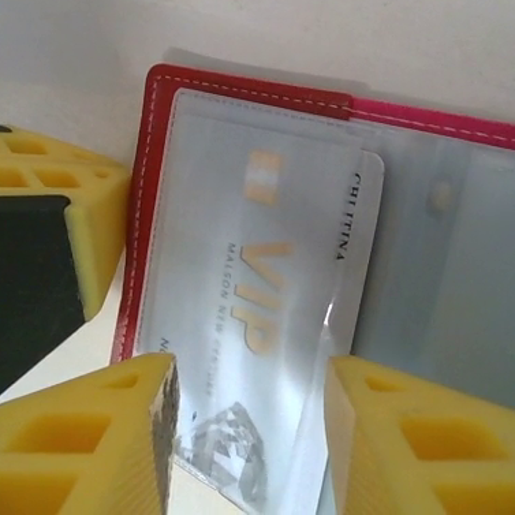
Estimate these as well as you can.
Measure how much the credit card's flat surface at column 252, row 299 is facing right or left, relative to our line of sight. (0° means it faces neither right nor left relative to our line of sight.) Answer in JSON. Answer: {"direction": "left", "degrees": 34}
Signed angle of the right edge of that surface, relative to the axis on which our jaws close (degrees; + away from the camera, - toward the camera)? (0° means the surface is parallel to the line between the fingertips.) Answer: -34
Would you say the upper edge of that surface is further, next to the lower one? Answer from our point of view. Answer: Nope.
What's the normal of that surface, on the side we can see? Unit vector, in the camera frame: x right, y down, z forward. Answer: (-0.54, 0.12, -0.83)
